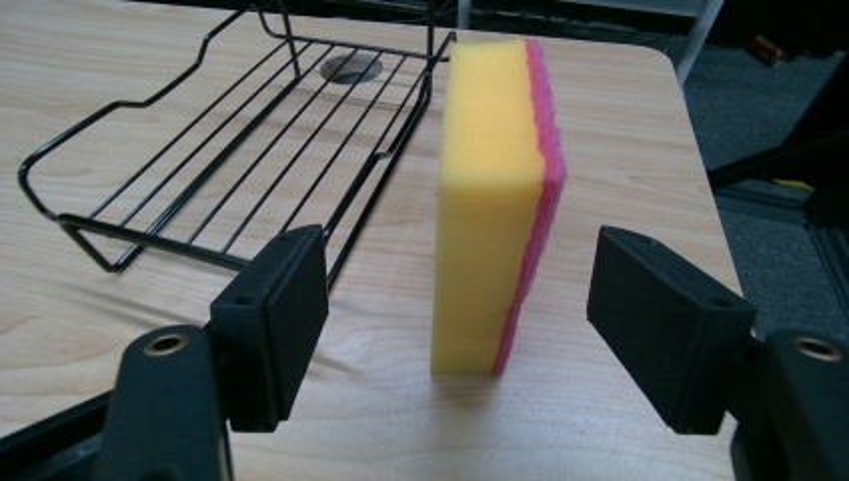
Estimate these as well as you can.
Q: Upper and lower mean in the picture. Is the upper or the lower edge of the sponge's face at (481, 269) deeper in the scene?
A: The lower edge.
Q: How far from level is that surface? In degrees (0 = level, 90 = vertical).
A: 90 deg.
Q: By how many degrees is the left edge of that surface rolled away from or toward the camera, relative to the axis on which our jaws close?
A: 6 deg away from the camera.
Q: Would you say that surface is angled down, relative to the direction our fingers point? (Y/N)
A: Y
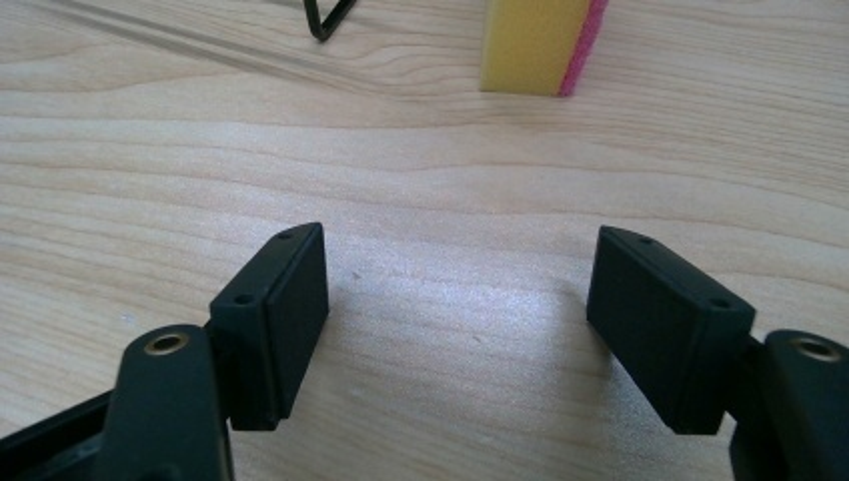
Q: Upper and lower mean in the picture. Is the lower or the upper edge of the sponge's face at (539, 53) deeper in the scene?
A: The lower edge.
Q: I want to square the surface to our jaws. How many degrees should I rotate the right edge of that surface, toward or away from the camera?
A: Turn it 6 deg away from the camera.
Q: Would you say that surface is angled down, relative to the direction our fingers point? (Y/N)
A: Y
